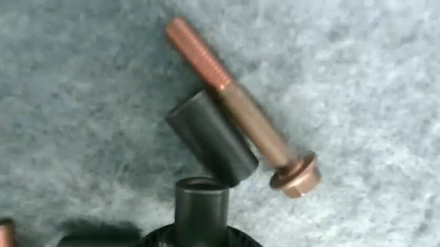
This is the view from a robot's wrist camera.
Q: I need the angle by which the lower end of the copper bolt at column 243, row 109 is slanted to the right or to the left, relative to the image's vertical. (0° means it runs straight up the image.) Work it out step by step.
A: Ends: lower column 309, row 191; upper column 172, row 20
Result: Right by 38°.
